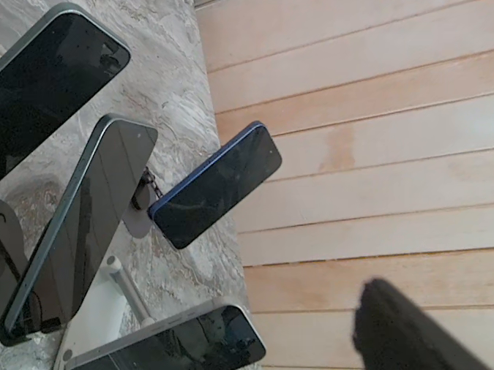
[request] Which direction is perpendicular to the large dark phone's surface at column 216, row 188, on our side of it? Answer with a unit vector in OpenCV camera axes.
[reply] x=0.53, y=0.58, z=-0.62
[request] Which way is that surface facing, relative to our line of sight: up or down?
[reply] down
